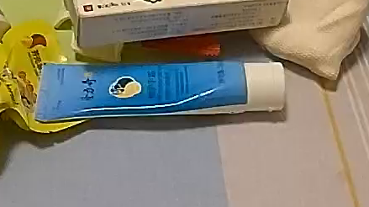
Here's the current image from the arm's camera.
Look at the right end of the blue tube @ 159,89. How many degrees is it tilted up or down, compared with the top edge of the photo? 2 degrees up
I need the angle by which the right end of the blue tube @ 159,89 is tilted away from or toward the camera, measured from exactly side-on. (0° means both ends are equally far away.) 7 degrees toward the camera
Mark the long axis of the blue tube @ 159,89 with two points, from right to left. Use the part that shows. 284,84 and 34,95
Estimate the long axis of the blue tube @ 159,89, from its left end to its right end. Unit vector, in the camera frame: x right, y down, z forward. [1.00, -0.04, -0.08]
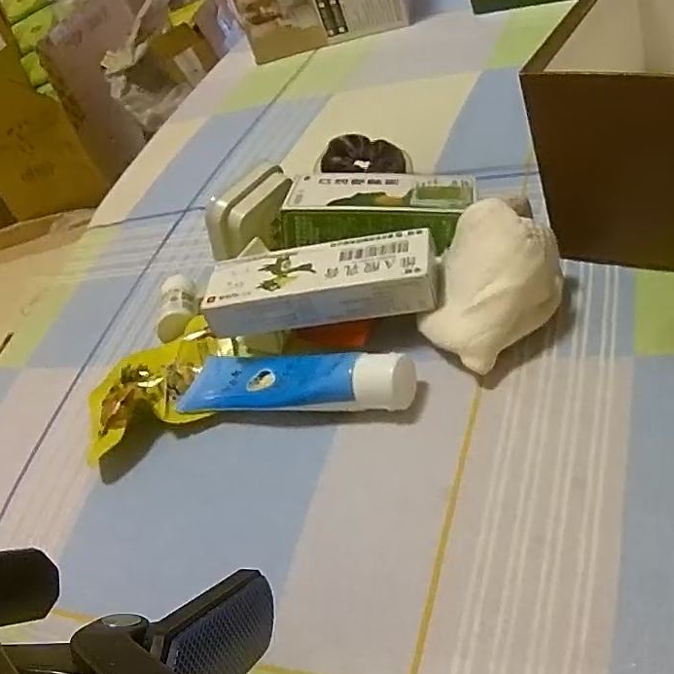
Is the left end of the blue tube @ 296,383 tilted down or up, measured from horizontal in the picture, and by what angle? 0 degrees
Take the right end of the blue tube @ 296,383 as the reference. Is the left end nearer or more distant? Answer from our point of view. more distant
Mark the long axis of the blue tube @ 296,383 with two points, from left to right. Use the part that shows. 175,383 and 416,383
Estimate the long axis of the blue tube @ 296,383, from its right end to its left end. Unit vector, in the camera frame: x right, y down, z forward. [-0.79, 0.03, 0.61]
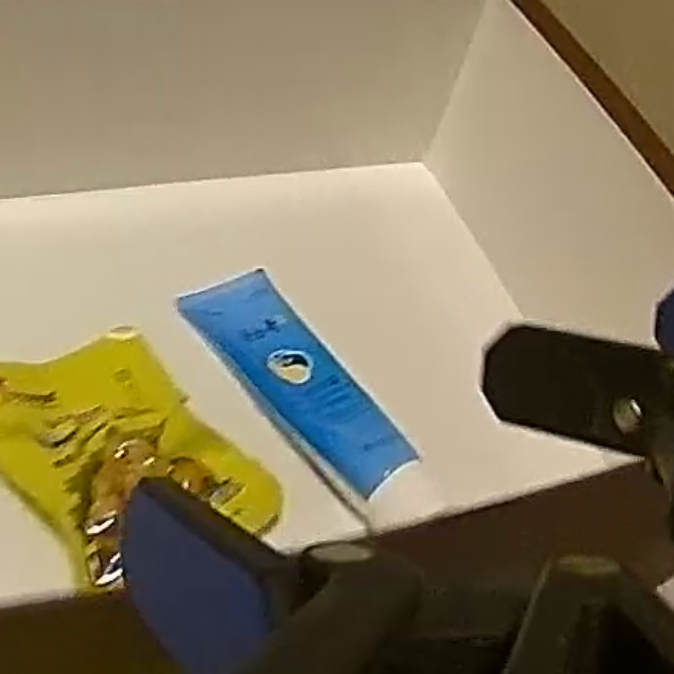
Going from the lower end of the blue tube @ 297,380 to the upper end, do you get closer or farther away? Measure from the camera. farther away
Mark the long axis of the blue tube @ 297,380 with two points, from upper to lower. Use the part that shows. 204,273 and 388,488
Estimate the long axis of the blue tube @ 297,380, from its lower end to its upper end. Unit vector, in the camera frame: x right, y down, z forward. [-0.60, -0.61, 0.52]
